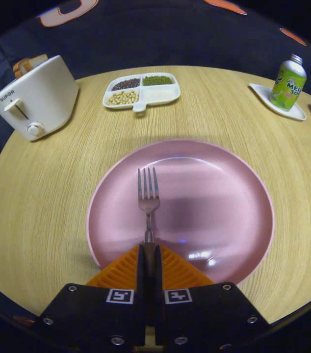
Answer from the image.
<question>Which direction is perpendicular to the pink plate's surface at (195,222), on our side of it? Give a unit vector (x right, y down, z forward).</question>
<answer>x=-0.10, y=-0.44, z=-0.89</answer>
